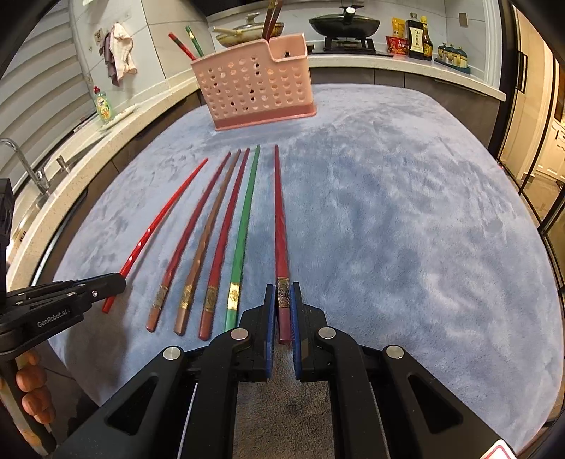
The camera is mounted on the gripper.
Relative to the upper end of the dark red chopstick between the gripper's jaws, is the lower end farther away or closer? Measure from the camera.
Closer.
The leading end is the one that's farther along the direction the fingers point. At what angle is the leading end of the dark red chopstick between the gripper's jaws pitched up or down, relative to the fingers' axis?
Up by 32°.
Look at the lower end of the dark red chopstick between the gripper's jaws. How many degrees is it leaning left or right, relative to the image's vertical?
Right by 3°.
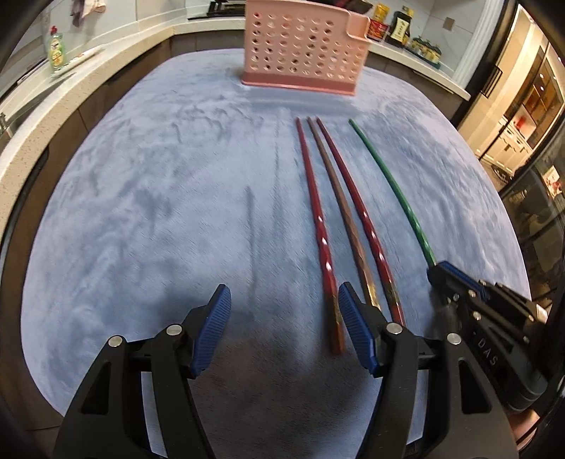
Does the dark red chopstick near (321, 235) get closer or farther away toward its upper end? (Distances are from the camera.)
Farther away.
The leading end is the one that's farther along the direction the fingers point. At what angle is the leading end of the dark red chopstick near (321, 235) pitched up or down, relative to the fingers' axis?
Up by 46°.
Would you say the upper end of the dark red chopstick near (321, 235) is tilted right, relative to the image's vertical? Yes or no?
No.
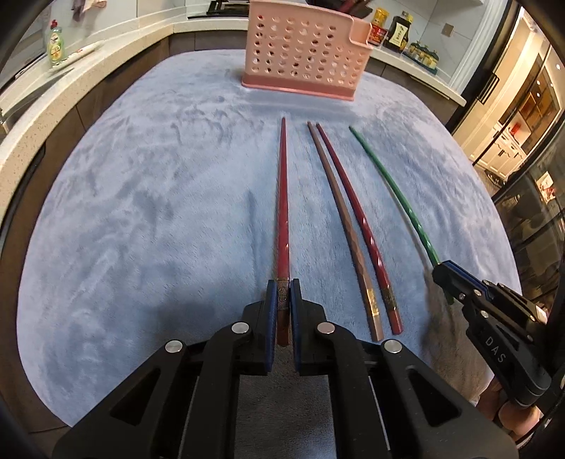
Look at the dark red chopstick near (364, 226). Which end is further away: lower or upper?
The upper end.
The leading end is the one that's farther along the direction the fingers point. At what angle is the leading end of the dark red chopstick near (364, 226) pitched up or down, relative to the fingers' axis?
Up by 47°.
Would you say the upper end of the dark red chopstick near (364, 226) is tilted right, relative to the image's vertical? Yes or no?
No.
